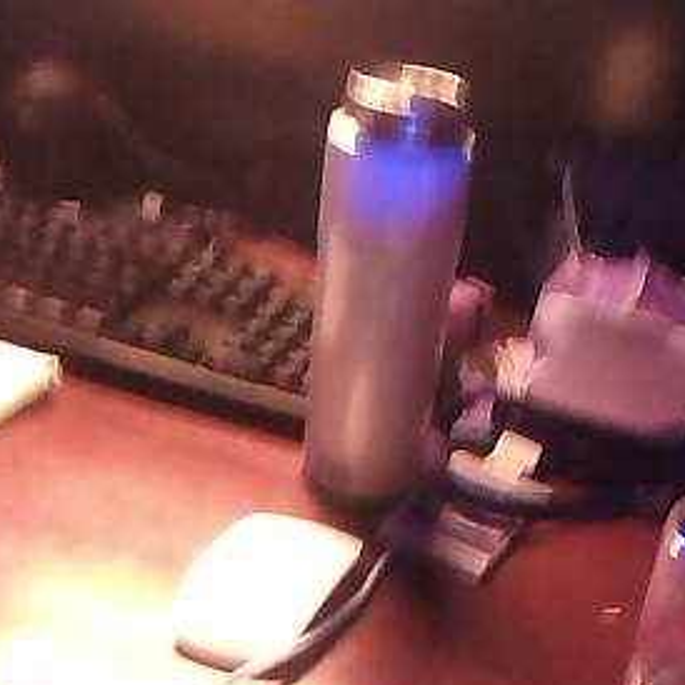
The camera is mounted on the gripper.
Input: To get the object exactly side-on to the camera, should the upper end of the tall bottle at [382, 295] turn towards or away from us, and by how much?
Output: turn it 21 deg away from us
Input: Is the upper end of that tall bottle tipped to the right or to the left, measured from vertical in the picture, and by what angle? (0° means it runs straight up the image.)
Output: 7 deg right
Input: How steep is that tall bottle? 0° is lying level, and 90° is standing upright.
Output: 90 deg
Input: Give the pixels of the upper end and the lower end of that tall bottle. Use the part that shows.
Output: [410, 64] and [357, 503]
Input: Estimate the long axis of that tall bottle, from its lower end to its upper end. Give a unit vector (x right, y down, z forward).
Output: (0.11, -0.92, -0.38)
